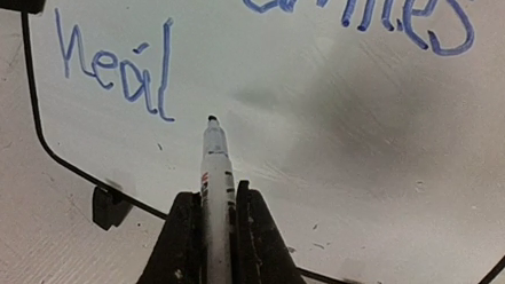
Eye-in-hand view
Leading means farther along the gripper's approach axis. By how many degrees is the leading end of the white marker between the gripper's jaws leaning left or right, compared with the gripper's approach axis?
1 deg left
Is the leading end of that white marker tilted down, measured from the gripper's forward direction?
yes
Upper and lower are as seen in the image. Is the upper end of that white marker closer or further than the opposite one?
further
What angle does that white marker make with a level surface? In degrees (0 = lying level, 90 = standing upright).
47 deg
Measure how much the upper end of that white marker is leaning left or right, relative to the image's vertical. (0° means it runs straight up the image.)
1 deg left
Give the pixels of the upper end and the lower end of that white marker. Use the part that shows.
(215, 116) and (218, 283)
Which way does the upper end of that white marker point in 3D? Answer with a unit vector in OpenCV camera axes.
[-0.10, -0.36, 0.93]
